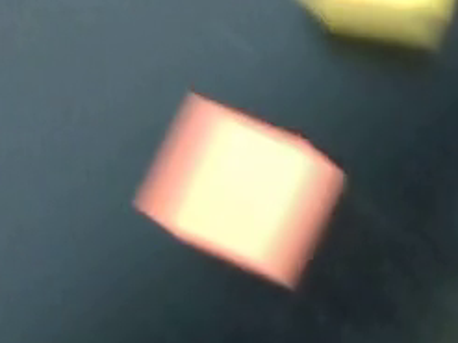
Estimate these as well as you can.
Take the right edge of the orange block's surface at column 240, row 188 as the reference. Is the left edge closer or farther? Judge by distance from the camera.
Farther.
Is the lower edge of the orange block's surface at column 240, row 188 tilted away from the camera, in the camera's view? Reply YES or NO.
NO
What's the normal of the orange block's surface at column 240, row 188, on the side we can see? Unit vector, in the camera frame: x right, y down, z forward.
[-0.19, -0.21, -0.96]
